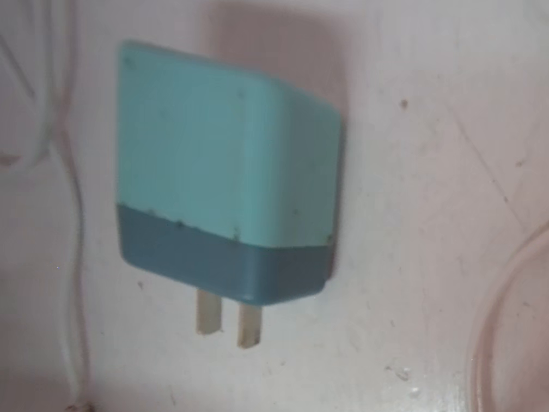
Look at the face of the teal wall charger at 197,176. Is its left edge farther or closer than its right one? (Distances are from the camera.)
farther
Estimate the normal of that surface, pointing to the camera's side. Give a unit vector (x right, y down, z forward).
(-0.66, -0.01, -0.75)
